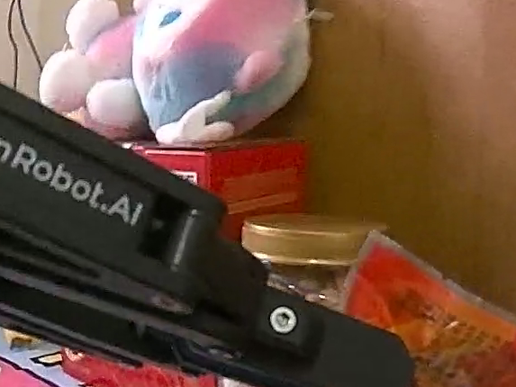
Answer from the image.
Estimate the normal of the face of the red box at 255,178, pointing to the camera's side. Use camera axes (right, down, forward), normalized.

(0.73, 0.01, -0.69)

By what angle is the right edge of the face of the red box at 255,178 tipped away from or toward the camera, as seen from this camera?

Away from the camera by 46 degrees

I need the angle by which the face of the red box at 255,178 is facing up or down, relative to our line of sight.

0 degrees

